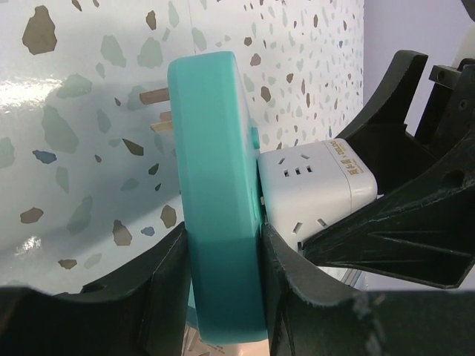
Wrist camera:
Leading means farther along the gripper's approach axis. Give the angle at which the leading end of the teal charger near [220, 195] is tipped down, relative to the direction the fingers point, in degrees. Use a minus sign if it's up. -42
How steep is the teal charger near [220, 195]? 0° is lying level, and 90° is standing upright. 9°
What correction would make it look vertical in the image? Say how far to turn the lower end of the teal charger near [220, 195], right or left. Turn it 5° left
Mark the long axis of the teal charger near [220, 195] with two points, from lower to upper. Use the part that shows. [232, 344] and [208, 52]
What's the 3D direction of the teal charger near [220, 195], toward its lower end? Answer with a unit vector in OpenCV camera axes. (0.08, 1.00, 0.00)
